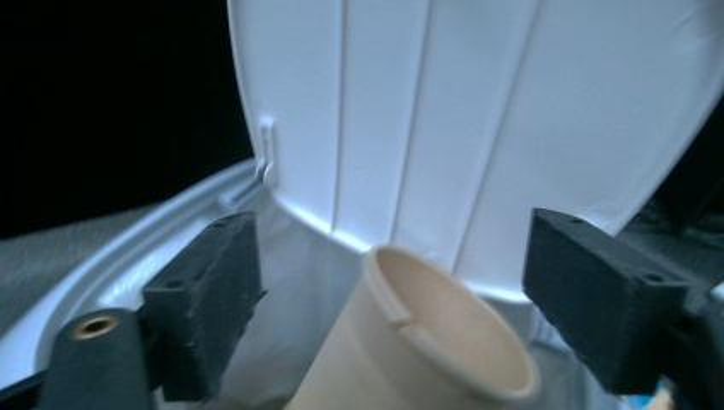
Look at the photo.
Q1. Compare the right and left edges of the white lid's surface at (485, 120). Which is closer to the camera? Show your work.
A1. Normal (right, down, forward): x=-0.48, y=0.48, z=-0.73
Result: the right edge

